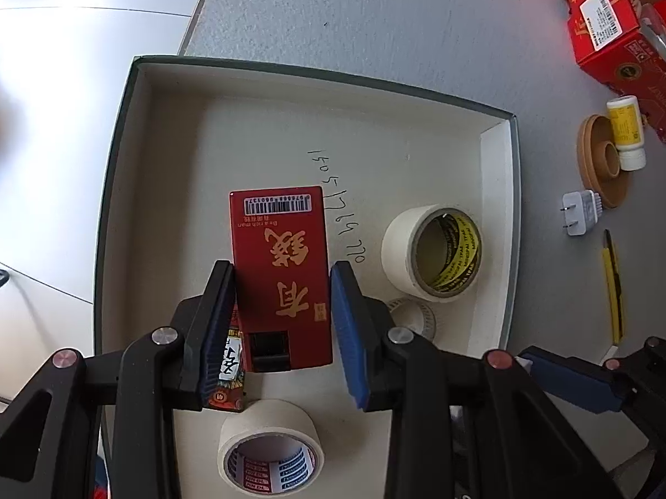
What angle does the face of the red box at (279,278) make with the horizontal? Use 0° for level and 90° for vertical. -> 2°
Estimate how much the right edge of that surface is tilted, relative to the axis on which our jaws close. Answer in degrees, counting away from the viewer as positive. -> 3
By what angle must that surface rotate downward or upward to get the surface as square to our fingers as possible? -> turn it 21° downward
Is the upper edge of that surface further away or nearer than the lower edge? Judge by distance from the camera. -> nearer
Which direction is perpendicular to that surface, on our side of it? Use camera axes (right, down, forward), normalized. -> x=0.21, y=0.08, z=-0.98
